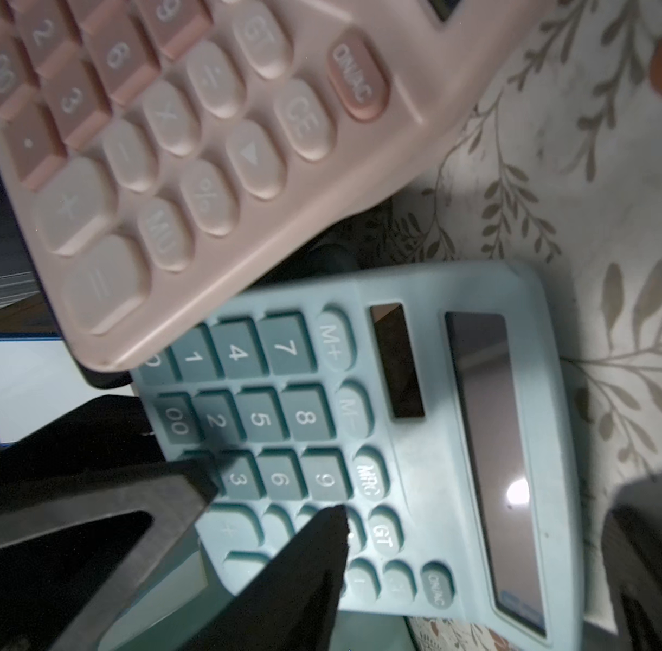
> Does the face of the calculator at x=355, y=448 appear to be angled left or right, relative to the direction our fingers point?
left
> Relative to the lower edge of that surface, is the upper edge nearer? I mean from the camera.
yes
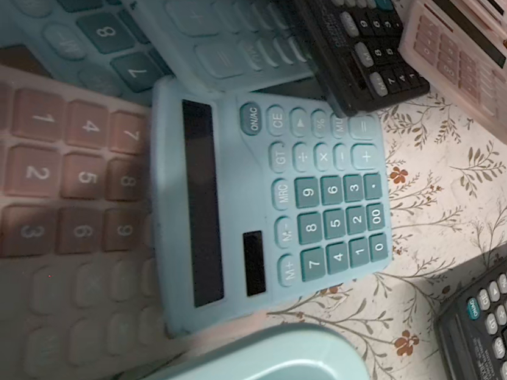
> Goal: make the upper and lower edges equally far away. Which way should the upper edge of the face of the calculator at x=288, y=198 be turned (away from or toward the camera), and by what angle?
turn it toward the camera by 7°
